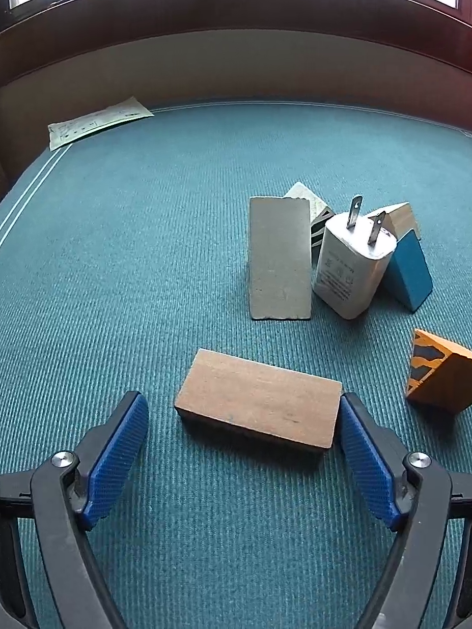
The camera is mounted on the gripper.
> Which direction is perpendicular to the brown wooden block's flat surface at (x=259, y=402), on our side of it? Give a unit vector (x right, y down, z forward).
x=-0.06, y=-0.57, z=-0.82
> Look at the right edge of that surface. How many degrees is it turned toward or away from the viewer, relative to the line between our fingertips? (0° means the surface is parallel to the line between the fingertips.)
4° toward the viewer
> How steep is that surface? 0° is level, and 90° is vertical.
3°
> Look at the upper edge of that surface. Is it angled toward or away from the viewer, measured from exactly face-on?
Away from the viewer
